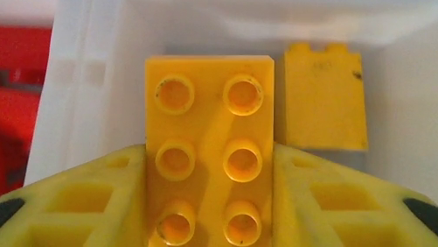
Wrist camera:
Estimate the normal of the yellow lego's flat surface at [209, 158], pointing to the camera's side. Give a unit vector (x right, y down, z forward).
x=0.02, y=0.24, z=-0.97
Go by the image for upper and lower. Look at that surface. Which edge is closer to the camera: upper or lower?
Upper.
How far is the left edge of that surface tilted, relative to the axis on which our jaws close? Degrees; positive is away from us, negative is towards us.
0
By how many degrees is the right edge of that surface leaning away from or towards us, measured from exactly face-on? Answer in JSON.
{"direction": "none", "degrees": 0}
